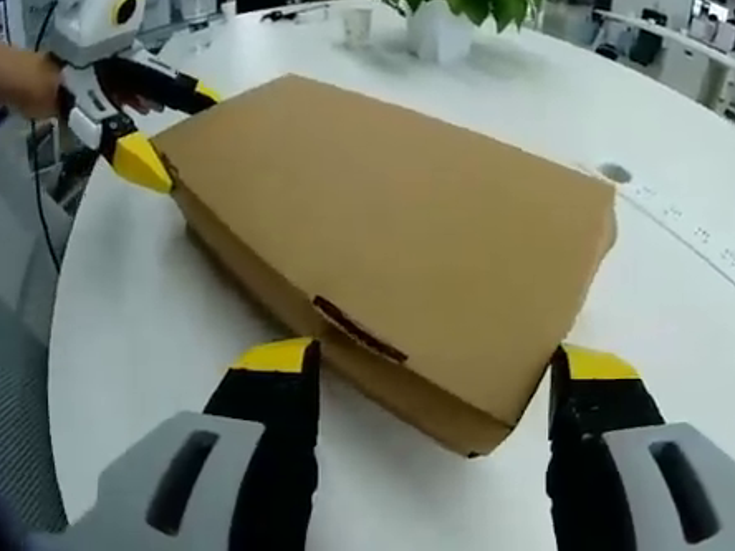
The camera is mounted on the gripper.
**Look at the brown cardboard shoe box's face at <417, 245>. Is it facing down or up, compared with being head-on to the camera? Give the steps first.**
Normal (right, down, forward): (-0.10, -0.62, -0.78)
Result: Up

